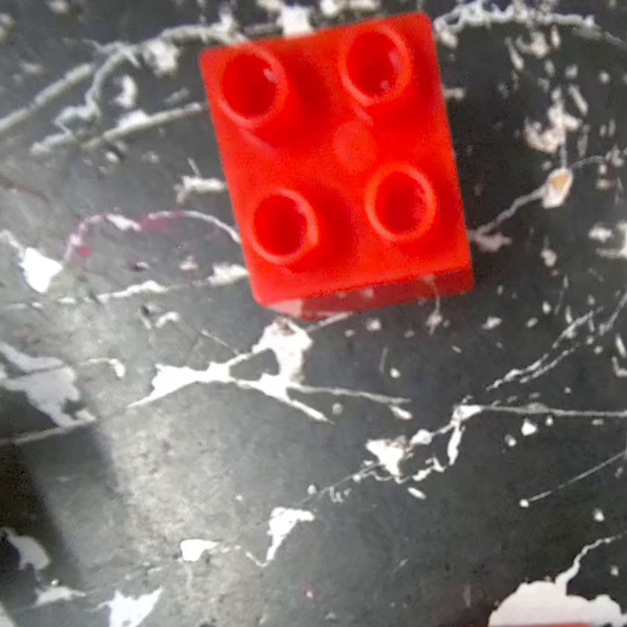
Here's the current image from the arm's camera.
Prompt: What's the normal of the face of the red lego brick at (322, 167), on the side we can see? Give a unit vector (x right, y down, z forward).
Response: (-0.31, -0.09, -0.95)

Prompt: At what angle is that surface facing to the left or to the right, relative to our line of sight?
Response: 17 deg left

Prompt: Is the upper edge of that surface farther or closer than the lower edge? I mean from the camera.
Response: Farther

